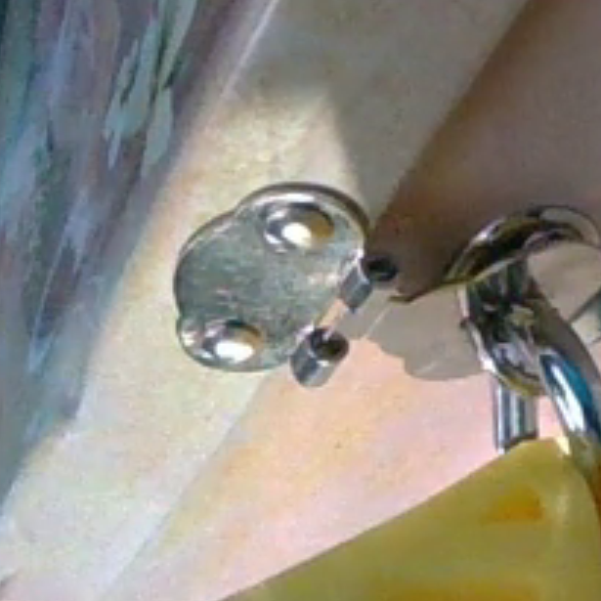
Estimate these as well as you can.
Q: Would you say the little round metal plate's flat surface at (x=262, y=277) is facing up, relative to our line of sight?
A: Nope.
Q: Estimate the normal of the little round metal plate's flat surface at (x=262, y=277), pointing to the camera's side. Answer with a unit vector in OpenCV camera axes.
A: x=-0.05, y=0.82, z=-0.57
